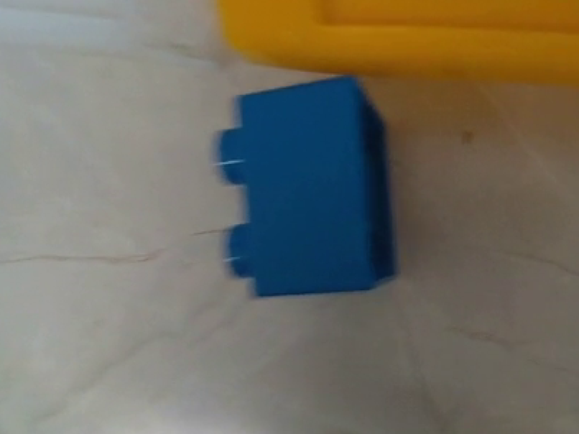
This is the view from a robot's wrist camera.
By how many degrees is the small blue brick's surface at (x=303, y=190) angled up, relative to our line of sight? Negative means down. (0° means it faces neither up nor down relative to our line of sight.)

4

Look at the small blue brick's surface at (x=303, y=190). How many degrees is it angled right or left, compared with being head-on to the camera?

left by 16°

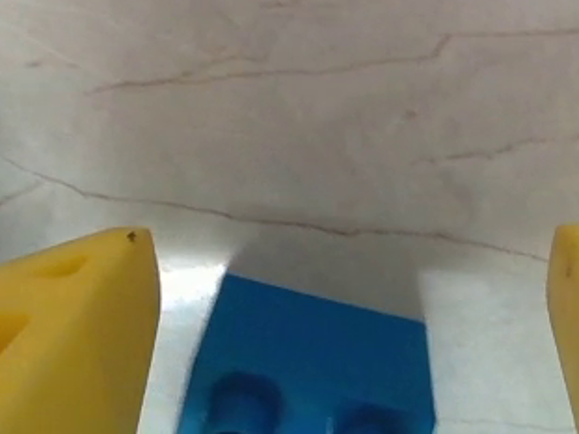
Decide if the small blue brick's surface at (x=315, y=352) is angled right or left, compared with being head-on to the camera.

right

